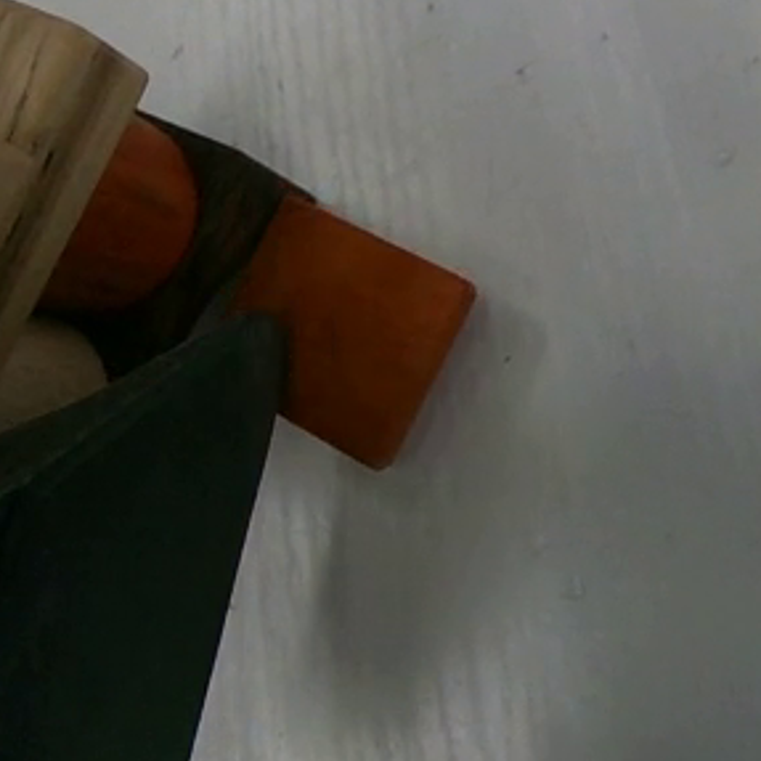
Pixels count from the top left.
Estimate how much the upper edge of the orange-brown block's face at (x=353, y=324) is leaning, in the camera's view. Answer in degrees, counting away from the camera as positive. -8
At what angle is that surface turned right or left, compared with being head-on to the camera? 0°.
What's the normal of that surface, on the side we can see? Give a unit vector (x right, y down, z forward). (0.02, 0.19, -0.98)
